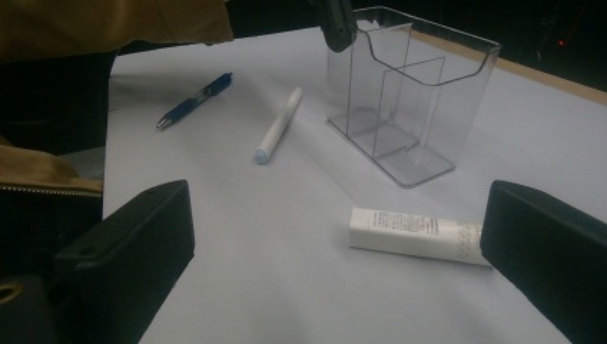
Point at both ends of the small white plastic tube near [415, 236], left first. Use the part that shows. [350, 225] and [491, 248]
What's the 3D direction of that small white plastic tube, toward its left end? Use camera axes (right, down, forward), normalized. [-0.96, -0.12, 0.25]
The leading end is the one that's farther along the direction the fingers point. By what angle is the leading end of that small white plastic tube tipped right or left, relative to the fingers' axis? 74° left.
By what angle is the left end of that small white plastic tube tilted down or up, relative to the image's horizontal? 9° up.
